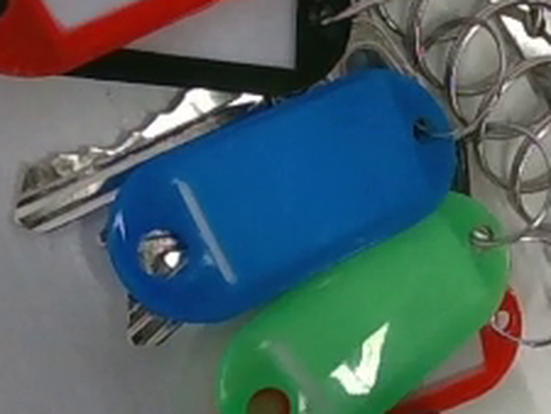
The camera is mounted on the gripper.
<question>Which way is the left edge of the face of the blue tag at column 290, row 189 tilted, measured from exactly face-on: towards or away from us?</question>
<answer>Towards</answer>
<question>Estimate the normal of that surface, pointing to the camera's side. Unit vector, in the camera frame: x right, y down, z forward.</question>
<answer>x=0.24, y=-0.04, z=-0.97</answer>
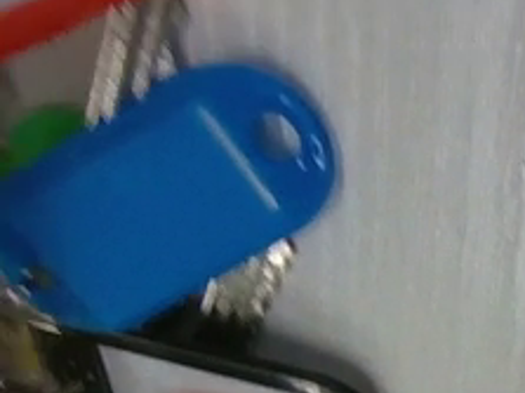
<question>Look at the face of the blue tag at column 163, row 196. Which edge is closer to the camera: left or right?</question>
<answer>Right</answer>
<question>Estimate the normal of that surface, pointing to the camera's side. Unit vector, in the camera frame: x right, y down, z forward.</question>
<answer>x=-0.40, y=0.13, z=-0.91</answer>
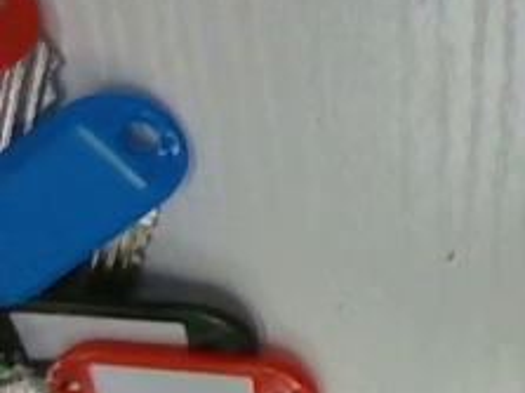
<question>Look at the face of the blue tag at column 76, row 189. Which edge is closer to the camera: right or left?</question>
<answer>Right</answer>
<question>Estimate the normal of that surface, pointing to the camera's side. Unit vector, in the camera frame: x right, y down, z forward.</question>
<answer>x=-0.33, y=0.26, z=-0.91</answer>
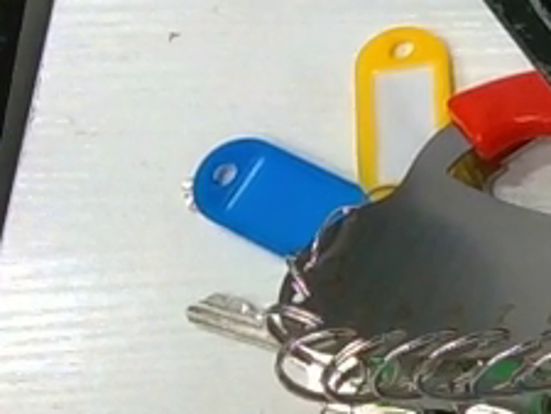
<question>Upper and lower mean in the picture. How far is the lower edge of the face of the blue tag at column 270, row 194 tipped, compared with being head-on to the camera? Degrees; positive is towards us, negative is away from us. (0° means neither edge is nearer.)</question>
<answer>23</answer>
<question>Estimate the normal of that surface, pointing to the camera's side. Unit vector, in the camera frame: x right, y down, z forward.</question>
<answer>x=-0.48, y=-0.33, z=-0.81</answer>
